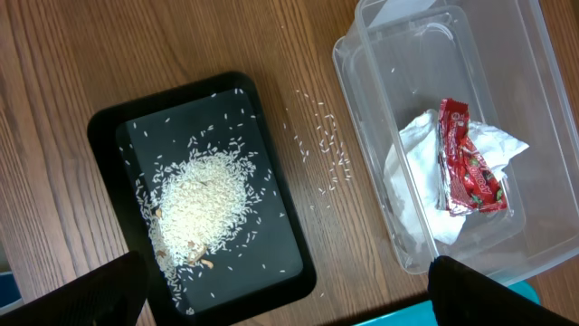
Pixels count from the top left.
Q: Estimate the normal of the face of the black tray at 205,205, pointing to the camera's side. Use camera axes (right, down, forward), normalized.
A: (0.11, 0.02, -0.99)
